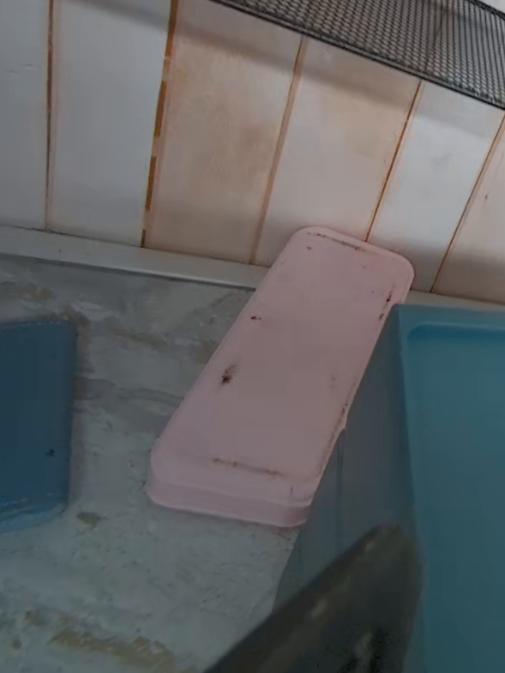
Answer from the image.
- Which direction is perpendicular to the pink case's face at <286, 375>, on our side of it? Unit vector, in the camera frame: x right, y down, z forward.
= (0.09, -0.61, -0.79)
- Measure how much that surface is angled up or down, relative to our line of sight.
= Up by 35°.
